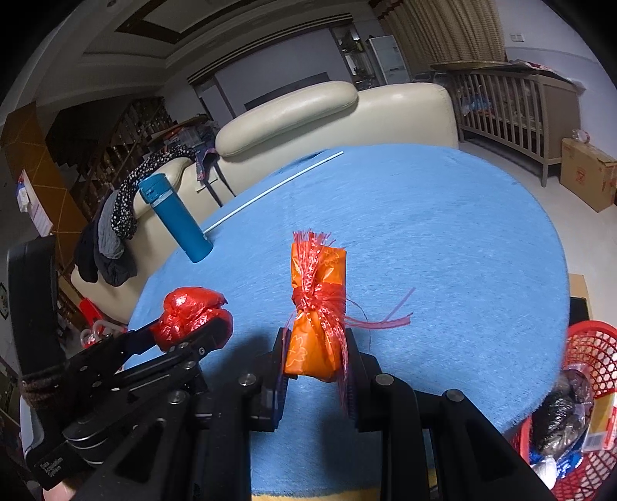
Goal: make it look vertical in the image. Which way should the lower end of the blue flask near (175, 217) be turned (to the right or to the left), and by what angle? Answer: turn it 35° left
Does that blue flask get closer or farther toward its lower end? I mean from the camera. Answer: farther
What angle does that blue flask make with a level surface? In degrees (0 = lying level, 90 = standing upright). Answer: 88°
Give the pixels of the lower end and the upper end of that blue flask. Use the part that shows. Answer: (204, 257) and (147, 175)
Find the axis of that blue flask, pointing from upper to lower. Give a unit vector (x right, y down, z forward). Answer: x=0.35, y=0.74, z=0.58
